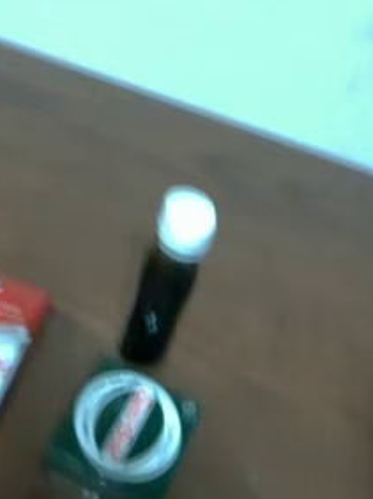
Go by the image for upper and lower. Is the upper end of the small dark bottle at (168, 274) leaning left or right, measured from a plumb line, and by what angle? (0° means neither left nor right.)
1 deg left
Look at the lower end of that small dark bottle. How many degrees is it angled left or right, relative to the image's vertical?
19 deg left
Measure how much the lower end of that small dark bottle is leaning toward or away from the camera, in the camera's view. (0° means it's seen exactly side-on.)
33 deg away
